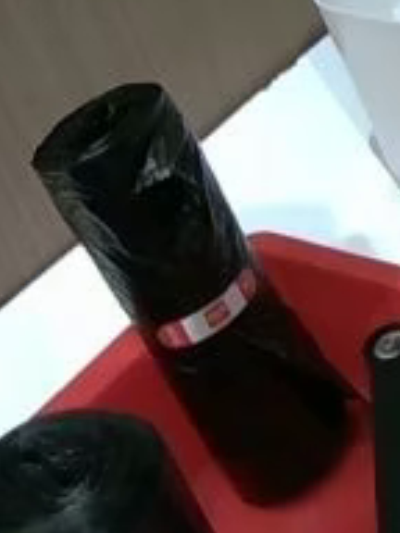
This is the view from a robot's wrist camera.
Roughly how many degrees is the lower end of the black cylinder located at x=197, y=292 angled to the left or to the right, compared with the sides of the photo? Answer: to the right by 31 degrees
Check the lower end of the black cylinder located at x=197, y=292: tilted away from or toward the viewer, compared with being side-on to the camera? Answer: away from the viewer
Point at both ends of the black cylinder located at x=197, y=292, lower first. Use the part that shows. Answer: x=312, y=484 and x=86, y=104
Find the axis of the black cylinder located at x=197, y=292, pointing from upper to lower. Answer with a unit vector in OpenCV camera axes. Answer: [0.45, 0.73, 0.51]
